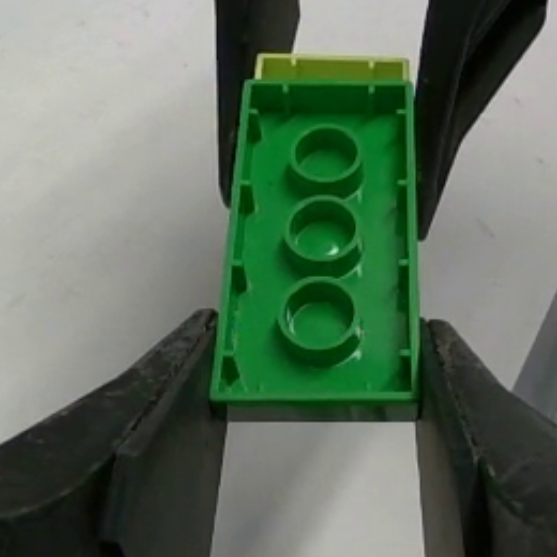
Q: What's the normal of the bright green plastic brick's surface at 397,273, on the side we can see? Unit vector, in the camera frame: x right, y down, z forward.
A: [-0.08, -0.49, -0.87]
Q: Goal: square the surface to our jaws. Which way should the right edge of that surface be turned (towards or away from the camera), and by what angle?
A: 0 degrees
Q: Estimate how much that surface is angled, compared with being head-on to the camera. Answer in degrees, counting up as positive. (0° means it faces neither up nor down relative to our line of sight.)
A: 30
